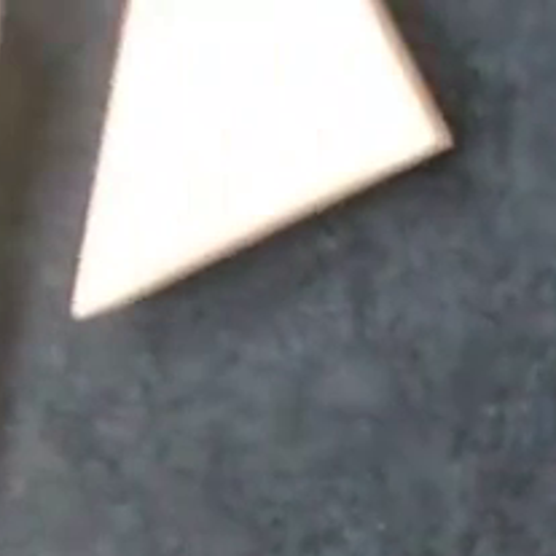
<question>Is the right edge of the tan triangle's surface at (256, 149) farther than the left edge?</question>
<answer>No</answer>
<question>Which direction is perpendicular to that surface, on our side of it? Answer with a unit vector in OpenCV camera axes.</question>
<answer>x=-0.30, y=0.06, z=-0.95</answer>
